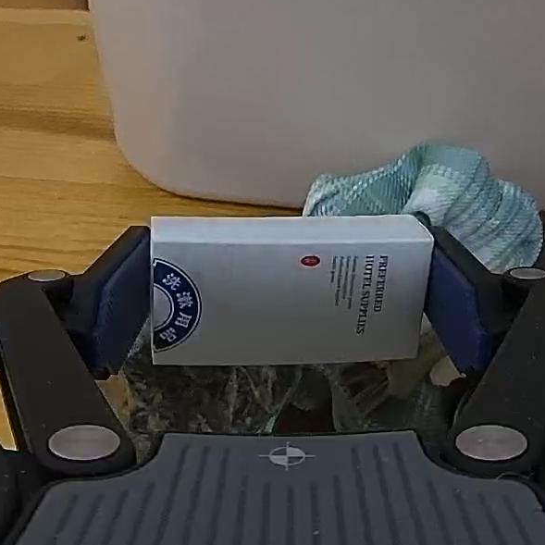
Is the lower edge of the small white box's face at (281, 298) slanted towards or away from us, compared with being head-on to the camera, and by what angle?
34 degrees away.
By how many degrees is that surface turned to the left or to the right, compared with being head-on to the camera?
4 degrees right.
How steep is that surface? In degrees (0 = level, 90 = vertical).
62 degrees.
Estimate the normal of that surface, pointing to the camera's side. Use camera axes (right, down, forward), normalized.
(0.05, 0.53, -0.84)
